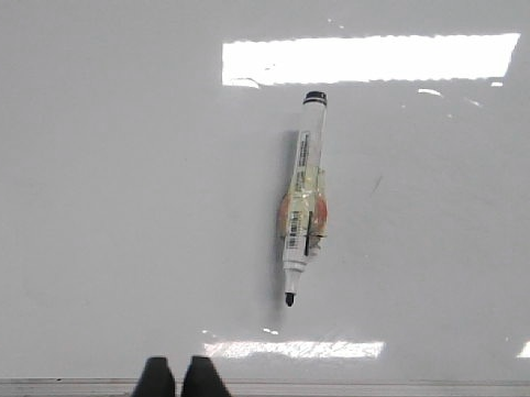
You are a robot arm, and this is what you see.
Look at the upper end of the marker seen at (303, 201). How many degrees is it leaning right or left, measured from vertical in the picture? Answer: 7 deg right.
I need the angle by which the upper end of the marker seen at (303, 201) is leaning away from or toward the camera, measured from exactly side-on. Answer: 17 deg away.
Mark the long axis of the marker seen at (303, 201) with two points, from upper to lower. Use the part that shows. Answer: (316, 91) and (291, 306)
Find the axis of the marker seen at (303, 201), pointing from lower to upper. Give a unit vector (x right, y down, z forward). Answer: [0.12, -0.95, 0.28]
